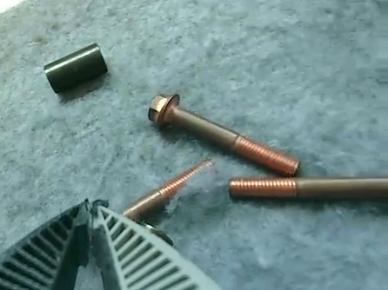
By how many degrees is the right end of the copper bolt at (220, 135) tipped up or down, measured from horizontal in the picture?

down by 25°

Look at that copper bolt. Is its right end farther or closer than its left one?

closer

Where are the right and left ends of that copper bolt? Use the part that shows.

(296, 171) and (151, 103)

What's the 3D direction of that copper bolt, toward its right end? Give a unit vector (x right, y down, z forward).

x=0.87, y=0.44, z=-0.20

